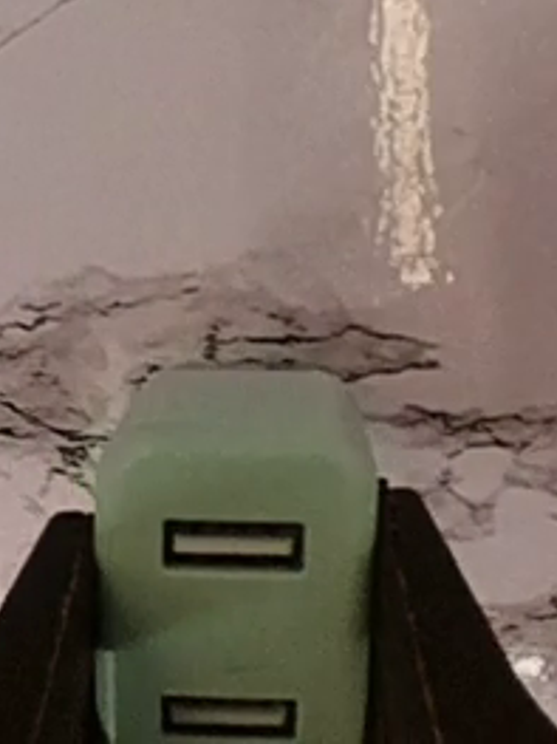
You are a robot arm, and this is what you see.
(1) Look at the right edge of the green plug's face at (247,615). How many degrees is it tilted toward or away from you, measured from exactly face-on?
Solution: 6° toward.
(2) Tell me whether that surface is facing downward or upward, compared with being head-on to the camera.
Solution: Down.
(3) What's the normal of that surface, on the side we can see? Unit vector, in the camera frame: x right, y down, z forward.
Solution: [-0.06, 0.17, -0.98]
